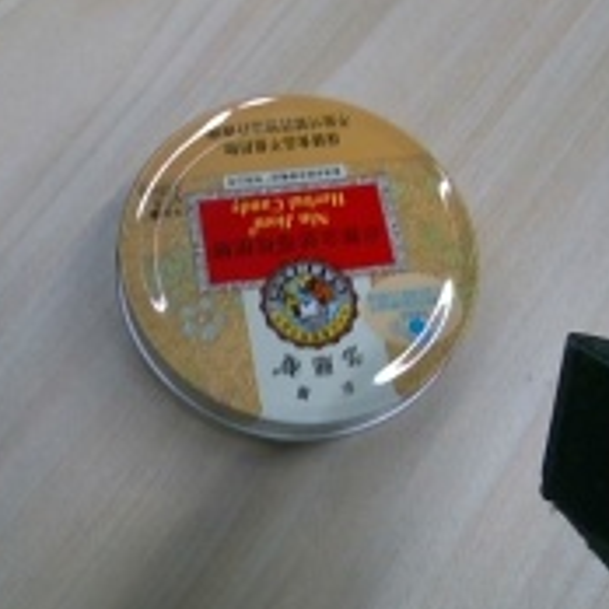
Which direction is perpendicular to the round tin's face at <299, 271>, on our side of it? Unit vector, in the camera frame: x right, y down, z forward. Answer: [0.17, -0.36, -0.92]
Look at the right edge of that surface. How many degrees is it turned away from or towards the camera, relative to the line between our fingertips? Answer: 1 degree away
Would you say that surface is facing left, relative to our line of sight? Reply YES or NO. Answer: NO
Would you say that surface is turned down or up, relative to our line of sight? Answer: Up
